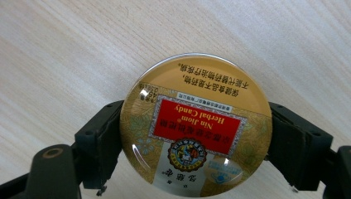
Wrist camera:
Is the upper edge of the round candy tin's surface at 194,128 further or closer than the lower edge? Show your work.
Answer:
Normal (right, down, forward): (-0.05, 0.21, -0.98)
Result: Closer
